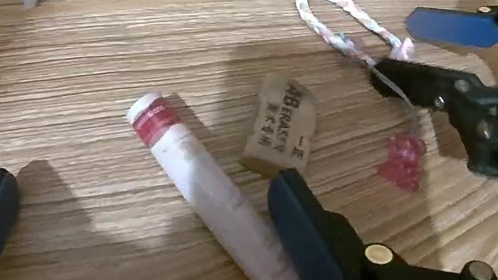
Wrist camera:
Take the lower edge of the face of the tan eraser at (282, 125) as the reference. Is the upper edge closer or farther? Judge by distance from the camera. Farther
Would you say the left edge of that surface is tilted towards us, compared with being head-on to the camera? Yes
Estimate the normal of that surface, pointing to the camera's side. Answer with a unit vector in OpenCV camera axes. x=0.32, y=-0.47, z=-0.82
